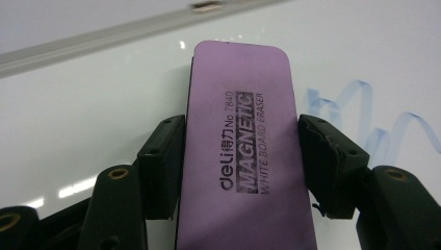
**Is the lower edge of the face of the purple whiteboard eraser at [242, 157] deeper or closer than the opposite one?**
closer

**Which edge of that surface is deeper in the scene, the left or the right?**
right

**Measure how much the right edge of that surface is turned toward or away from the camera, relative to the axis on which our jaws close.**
away by 6°

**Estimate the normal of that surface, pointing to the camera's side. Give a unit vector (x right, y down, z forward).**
x=0.11, y=-0.41, z=-0.91

